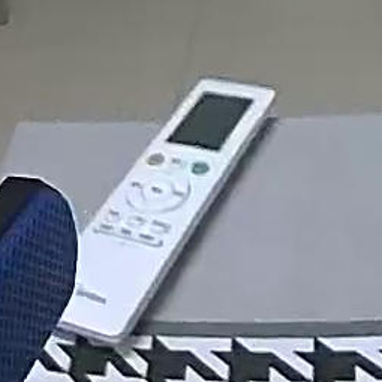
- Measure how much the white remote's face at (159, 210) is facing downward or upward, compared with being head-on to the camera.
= up by 48°
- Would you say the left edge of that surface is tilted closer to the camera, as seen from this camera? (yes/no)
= no
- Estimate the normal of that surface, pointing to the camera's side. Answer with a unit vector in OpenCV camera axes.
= x=-0.12, y=-0.75, z=-0.65
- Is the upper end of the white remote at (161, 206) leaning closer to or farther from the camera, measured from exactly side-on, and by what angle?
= farther by 41°
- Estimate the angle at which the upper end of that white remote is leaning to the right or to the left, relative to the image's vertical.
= right by 31°
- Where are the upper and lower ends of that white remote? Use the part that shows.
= (244, 71) and (80, 341)
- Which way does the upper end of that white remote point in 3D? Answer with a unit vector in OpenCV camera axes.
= x=0.38, y=-0.64, z=0.67
